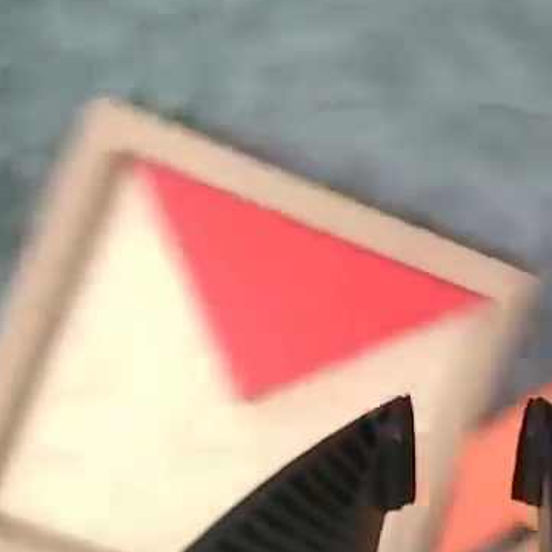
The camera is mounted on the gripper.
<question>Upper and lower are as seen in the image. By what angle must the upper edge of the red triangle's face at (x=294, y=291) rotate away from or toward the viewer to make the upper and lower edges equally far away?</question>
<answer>Turn it 1° away from the viewer.</answer>
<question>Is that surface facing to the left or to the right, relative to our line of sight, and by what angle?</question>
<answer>8° left.</answer>
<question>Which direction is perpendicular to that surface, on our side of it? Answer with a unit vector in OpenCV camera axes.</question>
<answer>(-0.17, 0.00, -0.99)</answer>
